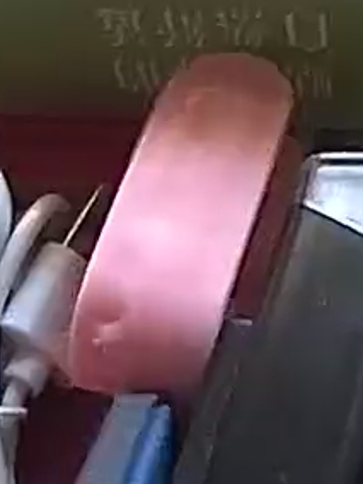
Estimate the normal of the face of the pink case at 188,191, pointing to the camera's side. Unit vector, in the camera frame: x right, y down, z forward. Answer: x=-0.20, y=-0.47, z=-0.86
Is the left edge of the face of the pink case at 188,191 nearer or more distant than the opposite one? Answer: more distant
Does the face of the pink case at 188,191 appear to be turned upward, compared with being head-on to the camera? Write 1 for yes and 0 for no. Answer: 1
